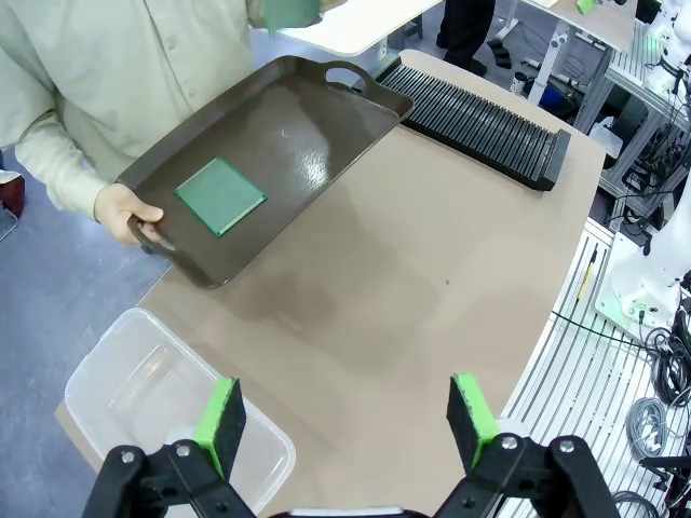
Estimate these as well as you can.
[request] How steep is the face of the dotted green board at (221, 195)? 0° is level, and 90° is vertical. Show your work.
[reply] Normal (right, down, forward): [-0.07, -0.47, -0.88]
Up: [0.00, -0.46, -0.89]
Result: 4°
